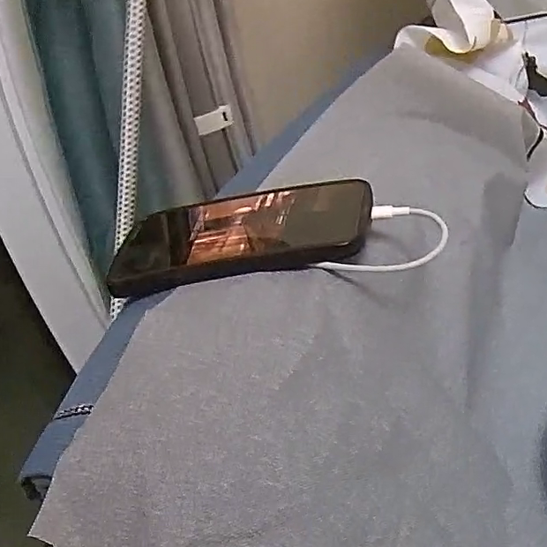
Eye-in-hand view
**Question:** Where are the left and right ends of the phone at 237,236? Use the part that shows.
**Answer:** 105,267 and 373,215

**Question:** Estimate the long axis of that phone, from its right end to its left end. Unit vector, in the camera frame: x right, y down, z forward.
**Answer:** [-0.97, 0.11, 0.20]

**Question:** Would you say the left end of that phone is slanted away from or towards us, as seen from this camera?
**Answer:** away

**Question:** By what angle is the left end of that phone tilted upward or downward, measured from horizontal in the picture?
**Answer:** down by 11°

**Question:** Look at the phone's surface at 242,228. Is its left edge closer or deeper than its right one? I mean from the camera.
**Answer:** deeper

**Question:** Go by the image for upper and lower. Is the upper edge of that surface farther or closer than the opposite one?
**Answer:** farther

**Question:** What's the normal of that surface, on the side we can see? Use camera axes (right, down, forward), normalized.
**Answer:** [-0.21, -0.80, -0.56]

